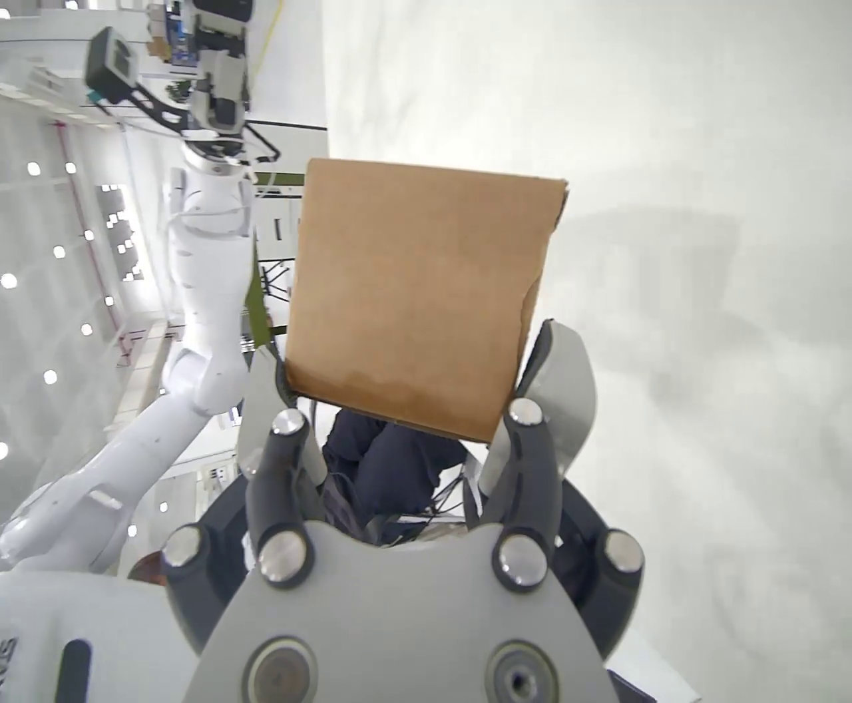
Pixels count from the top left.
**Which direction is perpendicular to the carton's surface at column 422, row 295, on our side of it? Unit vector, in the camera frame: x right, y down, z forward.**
[-0.17, 0.12, -0.98]

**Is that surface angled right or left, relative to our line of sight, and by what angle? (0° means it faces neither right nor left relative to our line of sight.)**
10° left

